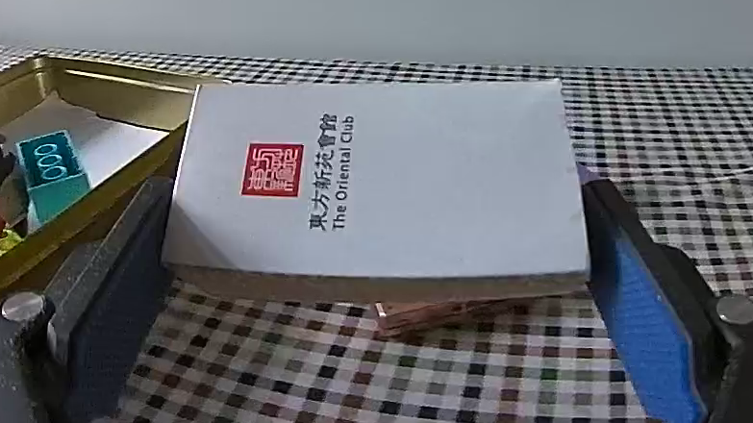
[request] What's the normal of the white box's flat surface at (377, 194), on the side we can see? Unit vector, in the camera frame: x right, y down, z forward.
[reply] x=-0.06, y=-0.35, z=-0.93
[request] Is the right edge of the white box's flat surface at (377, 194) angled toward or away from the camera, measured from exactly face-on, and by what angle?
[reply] 4° toward.
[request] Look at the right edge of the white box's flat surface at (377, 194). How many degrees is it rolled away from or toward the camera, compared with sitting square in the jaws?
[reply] 4° toward.
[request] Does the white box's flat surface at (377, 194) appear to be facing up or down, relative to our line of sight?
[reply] Up.
